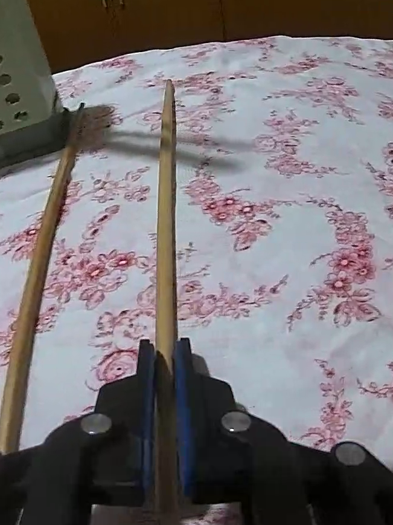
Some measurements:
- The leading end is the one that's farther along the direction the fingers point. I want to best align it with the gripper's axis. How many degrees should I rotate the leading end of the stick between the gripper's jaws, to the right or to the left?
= Turn it 1 deg to the left.
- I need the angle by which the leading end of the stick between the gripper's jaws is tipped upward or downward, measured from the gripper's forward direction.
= 36 deg upward.
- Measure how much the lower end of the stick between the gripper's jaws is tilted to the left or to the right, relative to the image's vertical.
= 0 deg.
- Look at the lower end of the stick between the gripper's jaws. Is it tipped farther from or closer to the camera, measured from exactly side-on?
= Closer to the camera.
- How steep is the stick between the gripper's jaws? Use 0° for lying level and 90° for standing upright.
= 1 deg.
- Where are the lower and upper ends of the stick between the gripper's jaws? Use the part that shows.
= (164, 513) and (167, 80)
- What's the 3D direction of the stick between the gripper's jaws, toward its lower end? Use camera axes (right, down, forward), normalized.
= x=0.05, y=0.78, z=-0.62
